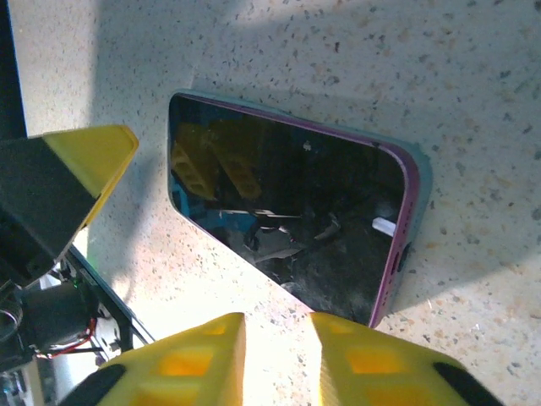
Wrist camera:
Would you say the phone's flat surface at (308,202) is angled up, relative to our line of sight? No.
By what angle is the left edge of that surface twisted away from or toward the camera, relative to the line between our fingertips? Away by 44°.
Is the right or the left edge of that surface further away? Left.
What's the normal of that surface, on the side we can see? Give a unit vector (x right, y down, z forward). x=-0.71, y=0.17, z=-0.69
